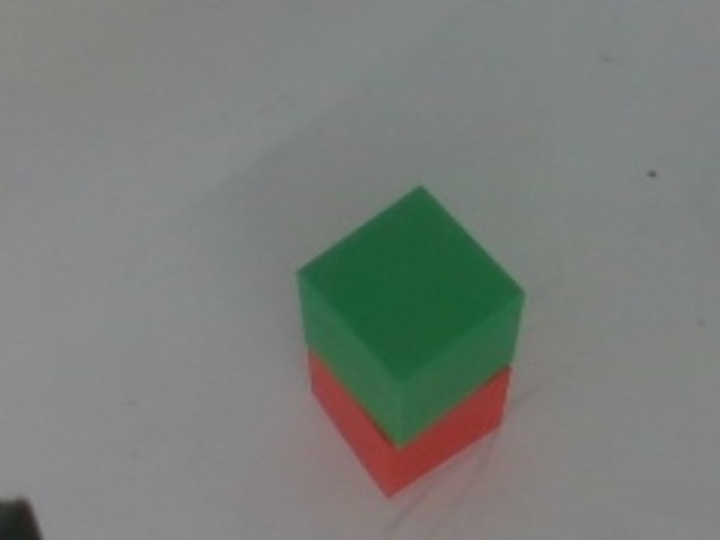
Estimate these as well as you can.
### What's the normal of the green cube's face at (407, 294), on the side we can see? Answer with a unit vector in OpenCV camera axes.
(-0.06, -0.47, -0.88)

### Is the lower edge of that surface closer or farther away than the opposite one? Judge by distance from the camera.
closer

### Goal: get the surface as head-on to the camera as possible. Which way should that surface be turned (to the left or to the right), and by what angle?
turn it 2 degrees to the right

